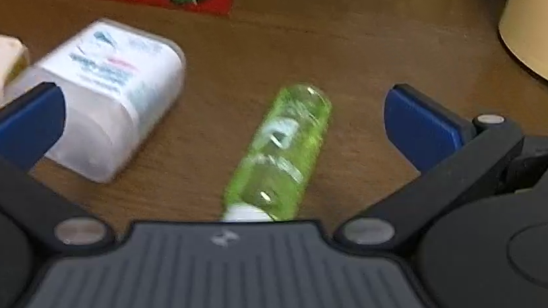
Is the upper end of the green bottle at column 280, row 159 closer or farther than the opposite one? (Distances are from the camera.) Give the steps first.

Ends: upper column 312, row 86; lower column 246, row 231
Axis, lower to upper (right, down, forward): [0.30, -0.66, 0.69]
Result: Farther

